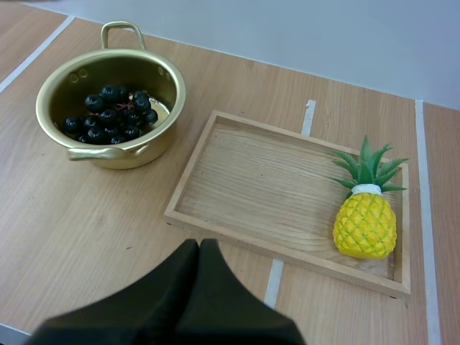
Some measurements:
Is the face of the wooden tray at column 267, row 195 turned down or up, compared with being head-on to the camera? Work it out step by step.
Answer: Normal (right, down, forward): x=0.04, y=-0.50, z=-0.87
Result: up
